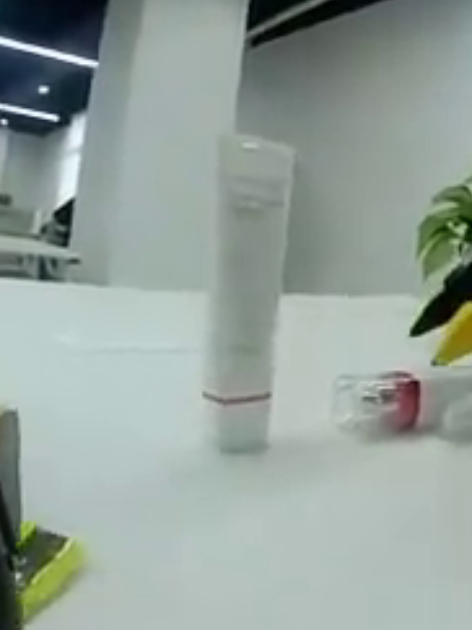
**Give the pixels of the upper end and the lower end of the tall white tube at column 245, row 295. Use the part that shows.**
column 261, row 137 and column 231, row 452

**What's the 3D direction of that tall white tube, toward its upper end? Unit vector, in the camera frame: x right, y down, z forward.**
x=0.10, y=-0.99, z=-0.11

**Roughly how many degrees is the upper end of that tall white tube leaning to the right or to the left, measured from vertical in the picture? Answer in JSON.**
{"direction": "right", "degrees": 5}

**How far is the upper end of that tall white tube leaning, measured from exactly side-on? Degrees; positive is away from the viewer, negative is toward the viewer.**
-5

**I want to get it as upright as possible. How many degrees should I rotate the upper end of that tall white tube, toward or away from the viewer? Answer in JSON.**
{"turn": "toward", "degrees": 1}

